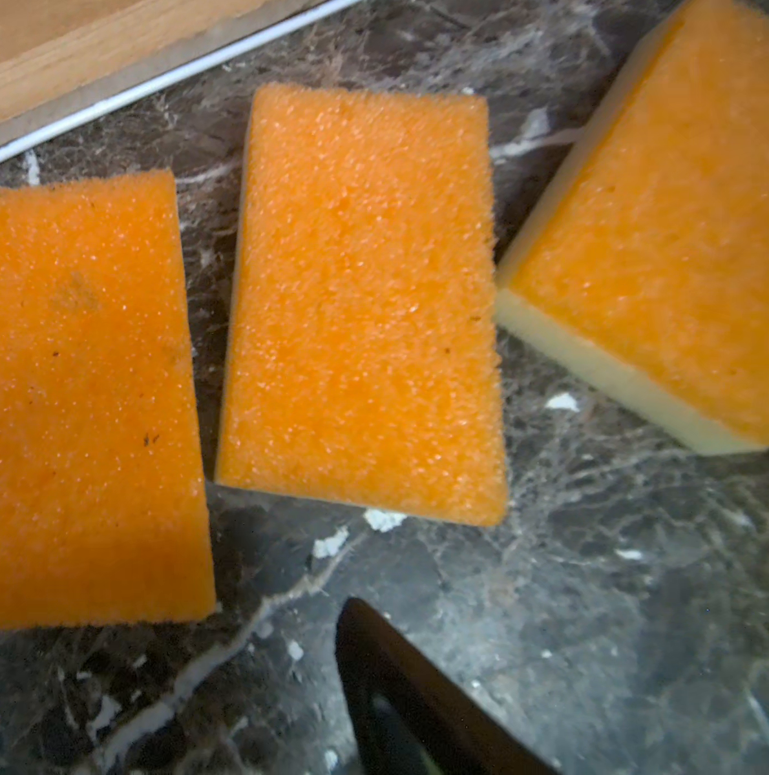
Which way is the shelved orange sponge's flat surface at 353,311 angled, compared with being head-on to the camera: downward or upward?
Upward
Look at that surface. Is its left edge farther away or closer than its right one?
Closer
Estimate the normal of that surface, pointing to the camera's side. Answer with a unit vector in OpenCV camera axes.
(0.42, -0.21, -0.88)
